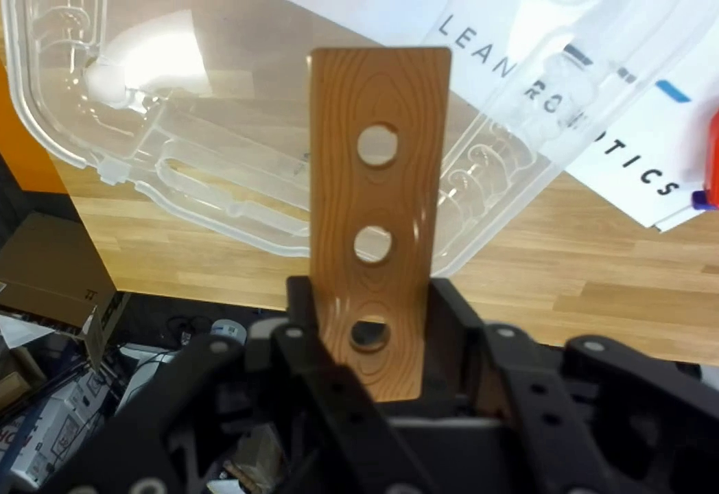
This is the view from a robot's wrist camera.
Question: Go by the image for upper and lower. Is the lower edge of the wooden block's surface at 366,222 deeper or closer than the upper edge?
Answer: Deeper.

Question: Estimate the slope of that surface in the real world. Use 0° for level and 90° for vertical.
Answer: 33°.

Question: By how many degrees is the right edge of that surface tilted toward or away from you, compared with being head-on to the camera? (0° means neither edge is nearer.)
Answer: 10° away from me.

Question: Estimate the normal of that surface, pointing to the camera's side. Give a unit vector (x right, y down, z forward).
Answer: [0.15, 0.33, -0.93]

